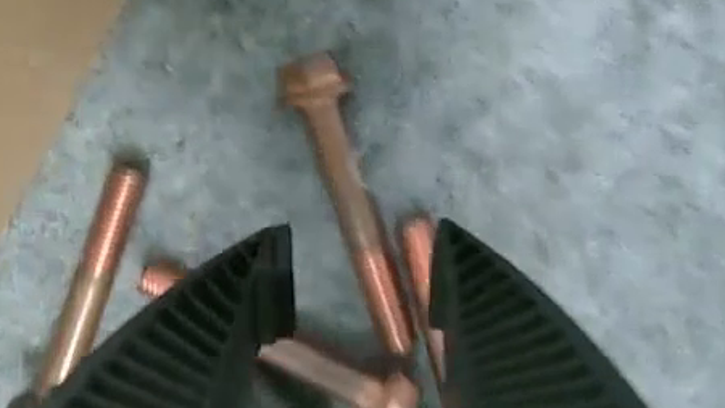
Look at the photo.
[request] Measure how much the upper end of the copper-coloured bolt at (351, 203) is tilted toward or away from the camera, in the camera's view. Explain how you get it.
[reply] Ends: upper (302, 58); lower (402, 357)
Axis, lower to upper (right, down, forward): [-0.31, -0.93, -0.17]
Result: 10 degrees toward the camera
